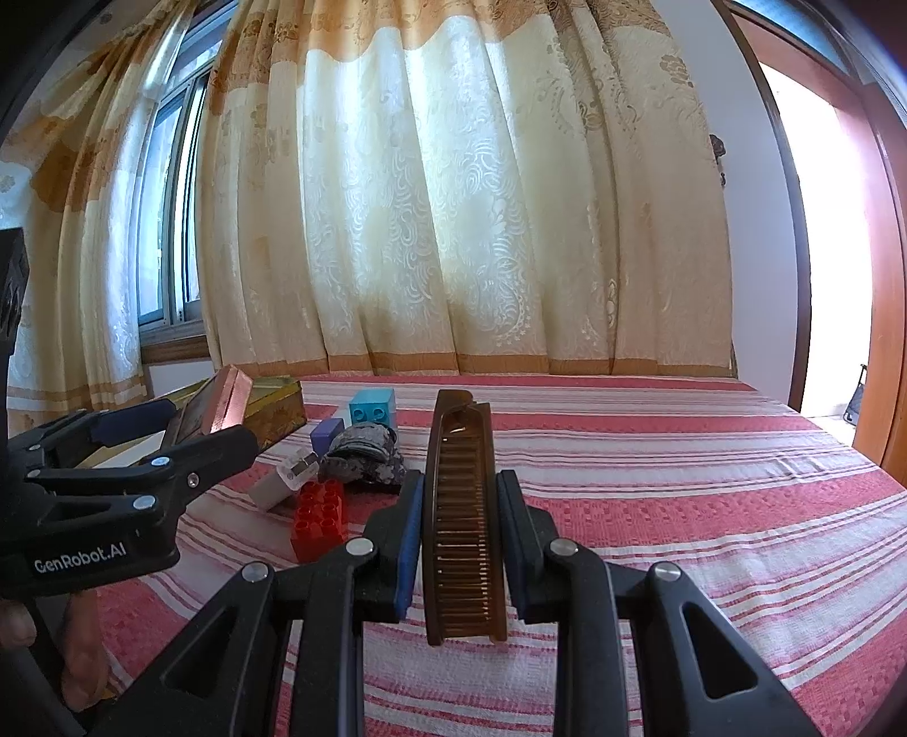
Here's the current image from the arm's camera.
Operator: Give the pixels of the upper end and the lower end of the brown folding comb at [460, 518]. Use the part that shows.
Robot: [458, 389] and [463, 645]
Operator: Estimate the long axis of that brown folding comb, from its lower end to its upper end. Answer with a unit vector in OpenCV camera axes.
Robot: x=0.00, y=-0.65, z=0.76
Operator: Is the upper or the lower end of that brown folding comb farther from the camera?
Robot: the upper end
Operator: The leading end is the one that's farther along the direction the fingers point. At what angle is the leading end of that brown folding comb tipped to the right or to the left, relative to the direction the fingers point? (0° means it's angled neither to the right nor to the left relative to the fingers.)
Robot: to the left by 1°
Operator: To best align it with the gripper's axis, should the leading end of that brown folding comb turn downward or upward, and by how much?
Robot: turn it downward by 29°
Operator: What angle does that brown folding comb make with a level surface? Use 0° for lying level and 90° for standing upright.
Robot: 28°
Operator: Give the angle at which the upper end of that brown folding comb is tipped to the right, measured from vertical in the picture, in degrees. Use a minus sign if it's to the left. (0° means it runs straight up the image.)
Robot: -1
